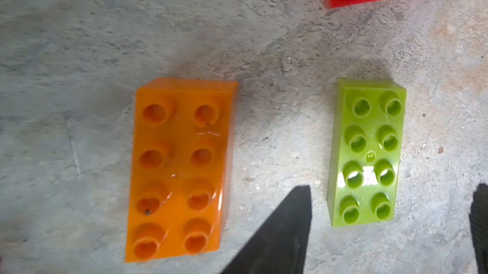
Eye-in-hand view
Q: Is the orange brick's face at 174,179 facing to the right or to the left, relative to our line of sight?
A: to the left
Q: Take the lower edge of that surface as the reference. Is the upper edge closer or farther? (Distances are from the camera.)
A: closer
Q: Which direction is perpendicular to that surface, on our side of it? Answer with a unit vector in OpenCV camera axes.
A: x=-0.12, y=0.36, z=-0.92
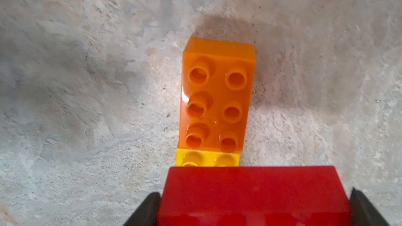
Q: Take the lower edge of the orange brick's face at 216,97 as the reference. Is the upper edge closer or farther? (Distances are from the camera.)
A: closer
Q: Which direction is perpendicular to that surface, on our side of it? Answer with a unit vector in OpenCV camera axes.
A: x=-0.12, y=0.47, z=-0.88
